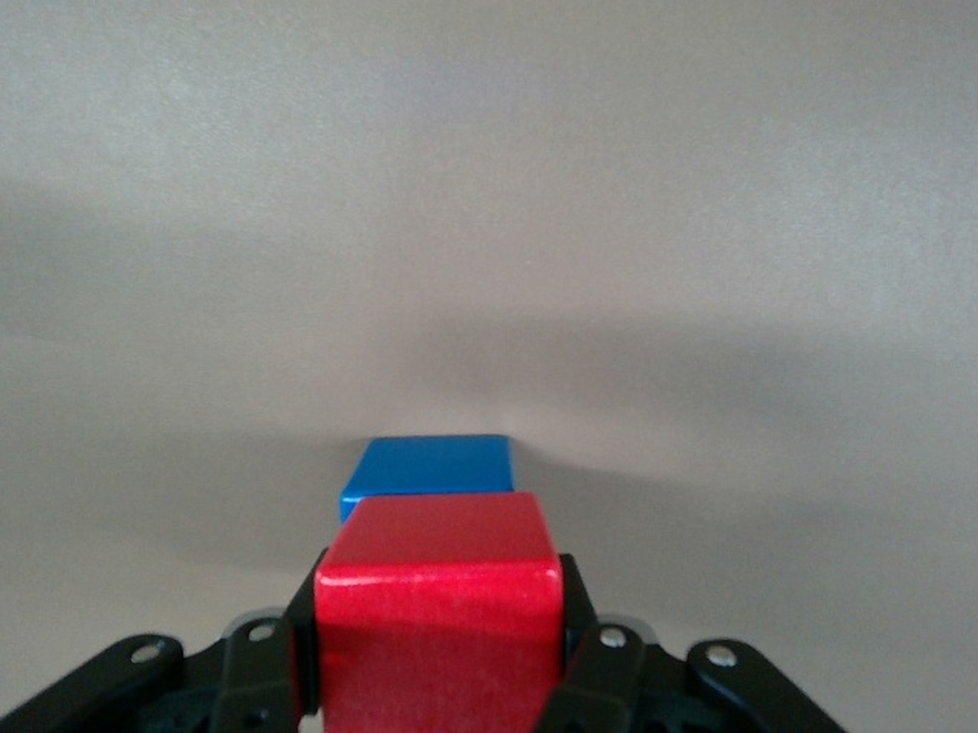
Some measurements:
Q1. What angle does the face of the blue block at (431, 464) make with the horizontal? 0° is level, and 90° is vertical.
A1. 89°

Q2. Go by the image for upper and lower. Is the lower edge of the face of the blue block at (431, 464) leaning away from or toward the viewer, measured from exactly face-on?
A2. toward

